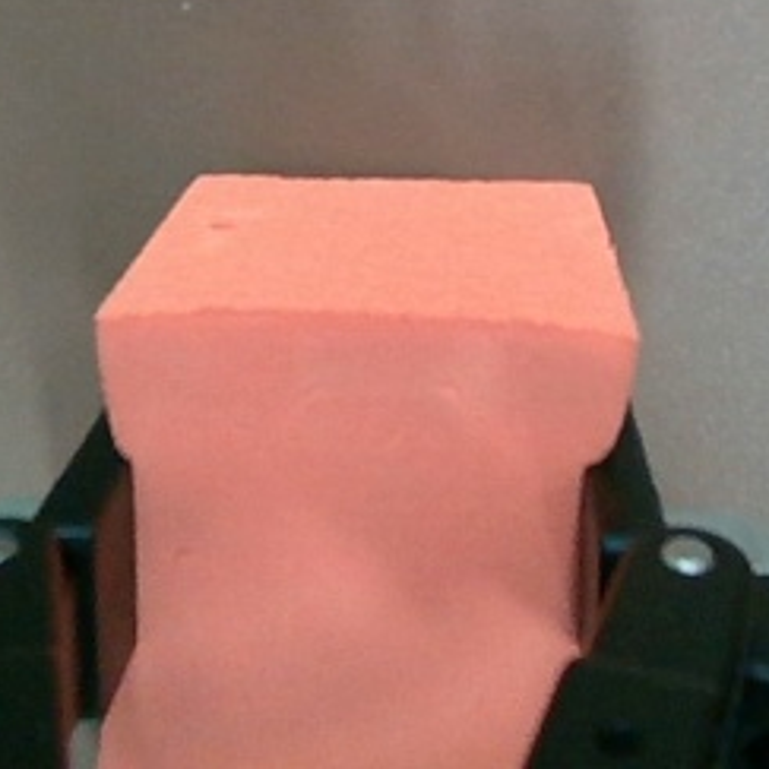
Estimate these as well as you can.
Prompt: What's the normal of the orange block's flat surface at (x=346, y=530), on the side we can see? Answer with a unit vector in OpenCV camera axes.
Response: x=-0.05, y=0.42, z=-0.91

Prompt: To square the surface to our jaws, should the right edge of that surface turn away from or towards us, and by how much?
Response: 0°.

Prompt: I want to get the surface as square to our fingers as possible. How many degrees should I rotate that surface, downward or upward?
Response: Turn it 3° up.

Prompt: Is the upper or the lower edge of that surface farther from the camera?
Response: Lower.

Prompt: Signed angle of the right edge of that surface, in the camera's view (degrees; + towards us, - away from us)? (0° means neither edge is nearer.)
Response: 5

